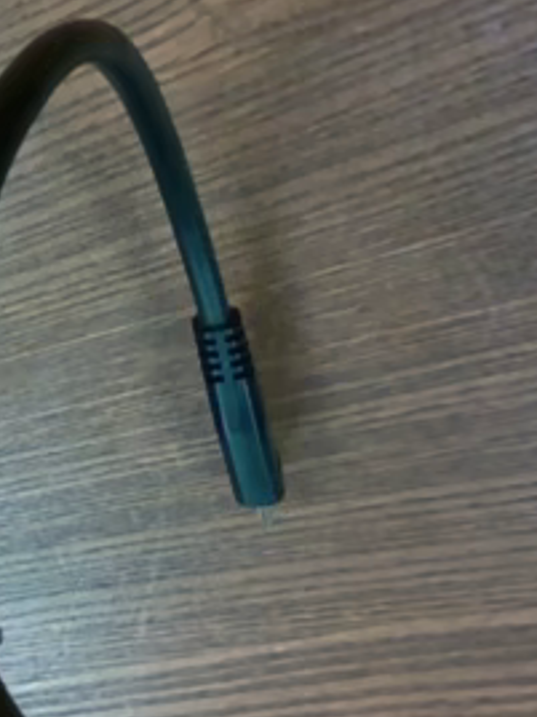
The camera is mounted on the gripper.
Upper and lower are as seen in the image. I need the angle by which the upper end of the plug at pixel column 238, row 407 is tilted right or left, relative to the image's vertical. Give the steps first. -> Ends: upper column 218, row 311; lower column 258, row 507
Result: left by 12°
